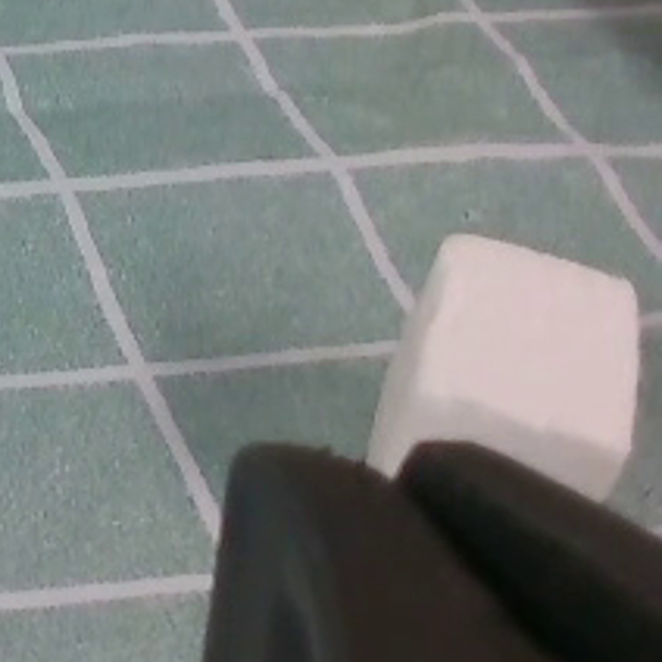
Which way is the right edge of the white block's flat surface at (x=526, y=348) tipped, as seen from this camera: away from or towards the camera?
away

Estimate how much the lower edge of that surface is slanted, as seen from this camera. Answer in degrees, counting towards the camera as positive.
44

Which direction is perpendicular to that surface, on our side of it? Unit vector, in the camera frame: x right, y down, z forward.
(0.21, -0.68, -0.70)

